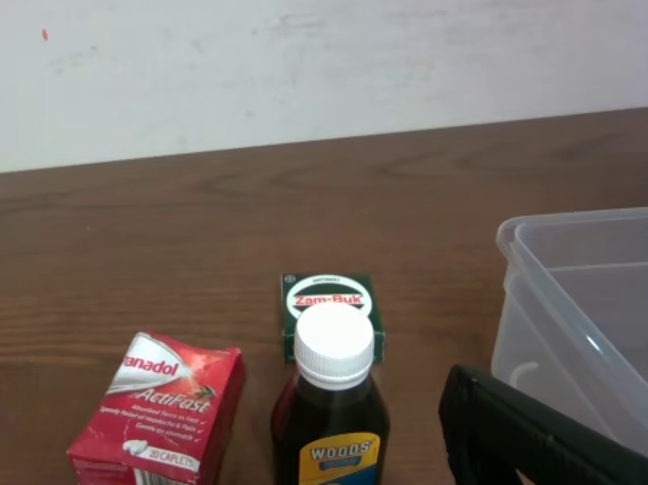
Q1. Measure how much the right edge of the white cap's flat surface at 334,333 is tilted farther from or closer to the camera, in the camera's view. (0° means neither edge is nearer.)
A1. 6 degrees farther from the camera.

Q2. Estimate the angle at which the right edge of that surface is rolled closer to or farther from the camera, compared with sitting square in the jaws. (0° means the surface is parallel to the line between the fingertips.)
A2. 6 degrees closer to the camera.

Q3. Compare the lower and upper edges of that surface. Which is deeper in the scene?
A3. The upper edge.

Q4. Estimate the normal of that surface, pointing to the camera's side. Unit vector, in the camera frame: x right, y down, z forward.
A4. (0.05, -0.79, -0.61)

